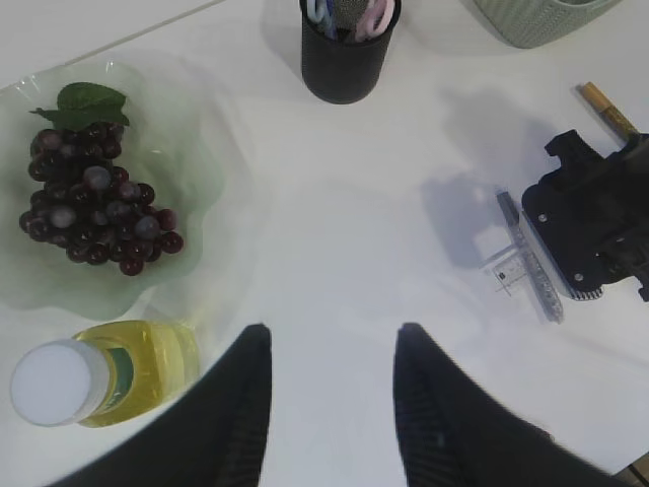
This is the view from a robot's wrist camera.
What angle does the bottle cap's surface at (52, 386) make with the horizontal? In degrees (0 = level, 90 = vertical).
2°.
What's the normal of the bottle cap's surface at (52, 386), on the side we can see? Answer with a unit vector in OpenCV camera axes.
[0.07, -0.17, -0.98]
